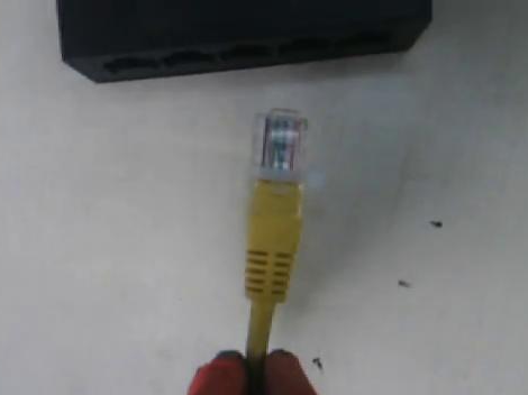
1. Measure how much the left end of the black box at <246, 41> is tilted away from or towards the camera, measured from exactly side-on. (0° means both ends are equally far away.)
0 degrees
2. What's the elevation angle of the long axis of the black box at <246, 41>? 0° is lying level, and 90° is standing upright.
5 degrees
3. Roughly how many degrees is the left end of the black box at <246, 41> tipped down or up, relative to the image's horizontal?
down by 4 degrees
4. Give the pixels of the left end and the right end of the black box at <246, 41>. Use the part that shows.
<62, 51> and <431, 28>
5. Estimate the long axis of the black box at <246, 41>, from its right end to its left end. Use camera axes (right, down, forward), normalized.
x=-1.00, y=0.06, z=-0.01
